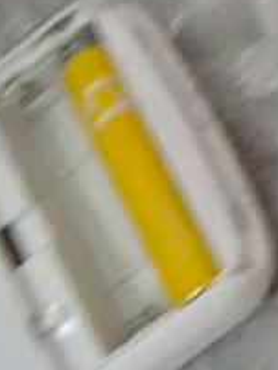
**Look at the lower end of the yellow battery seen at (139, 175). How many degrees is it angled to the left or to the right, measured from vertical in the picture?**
to the right by 27°

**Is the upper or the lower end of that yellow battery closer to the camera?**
the lower end

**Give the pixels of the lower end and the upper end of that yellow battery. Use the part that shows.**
(199, 295) and (77, 52)

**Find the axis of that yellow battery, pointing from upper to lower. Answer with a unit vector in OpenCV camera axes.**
x=0.43, y=0.83, z=-0.36

